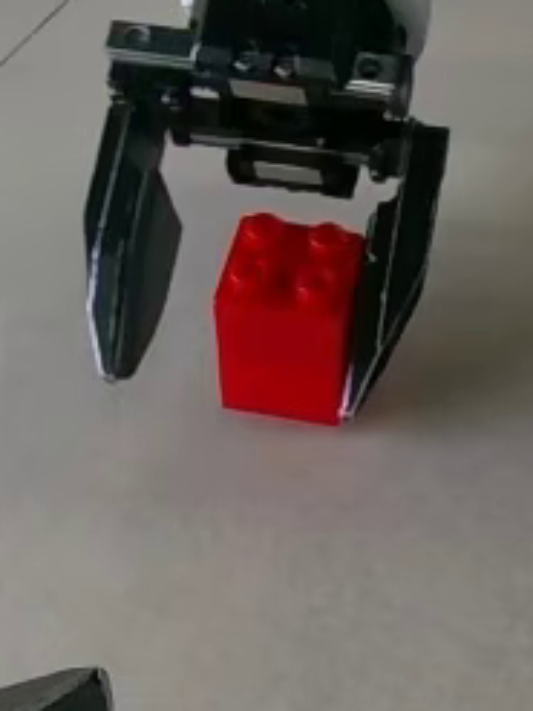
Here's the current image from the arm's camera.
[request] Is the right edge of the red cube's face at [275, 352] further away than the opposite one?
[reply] no
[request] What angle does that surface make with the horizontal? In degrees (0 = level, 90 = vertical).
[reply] 77 deg
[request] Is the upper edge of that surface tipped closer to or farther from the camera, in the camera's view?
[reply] closer
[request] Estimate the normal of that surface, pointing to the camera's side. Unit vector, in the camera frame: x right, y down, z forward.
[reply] (-0.36, 0.38, -0.85)
